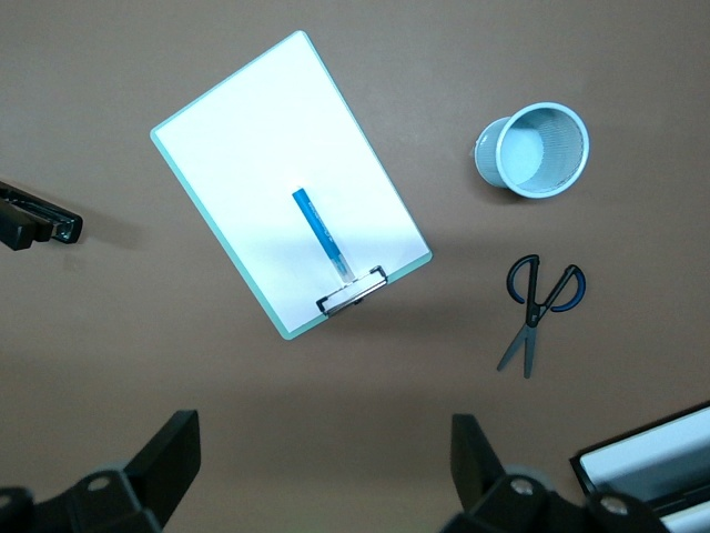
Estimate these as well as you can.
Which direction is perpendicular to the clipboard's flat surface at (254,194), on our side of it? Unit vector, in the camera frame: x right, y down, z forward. (-0.04, 0.20, -0.98)
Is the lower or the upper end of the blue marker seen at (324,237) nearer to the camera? The upper end.
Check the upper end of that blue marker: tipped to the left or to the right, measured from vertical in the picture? To the left.
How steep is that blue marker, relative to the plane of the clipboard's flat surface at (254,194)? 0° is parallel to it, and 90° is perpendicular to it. 6 degrees.
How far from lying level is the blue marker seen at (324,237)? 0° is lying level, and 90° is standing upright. 6 degrees.
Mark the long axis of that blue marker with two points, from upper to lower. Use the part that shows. (296,190) and (351,282)
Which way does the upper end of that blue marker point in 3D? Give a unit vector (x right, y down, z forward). (-0.49, -0.83, -0.26)
